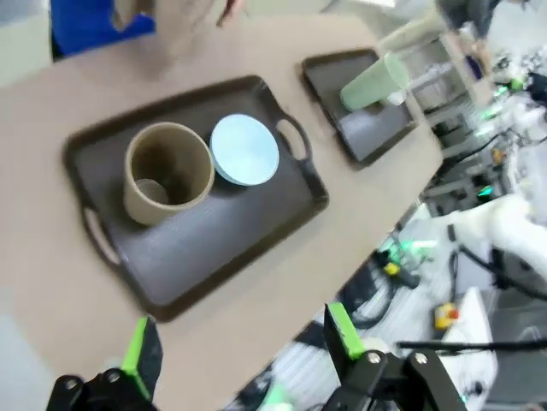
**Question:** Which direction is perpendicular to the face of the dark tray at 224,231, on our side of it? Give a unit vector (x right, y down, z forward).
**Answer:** (0.53, -0.21, -0.82)

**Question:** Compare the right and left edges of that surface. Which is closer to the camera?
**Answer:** The left edge

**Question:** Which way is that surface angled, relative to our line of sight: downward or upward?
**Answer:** Upward

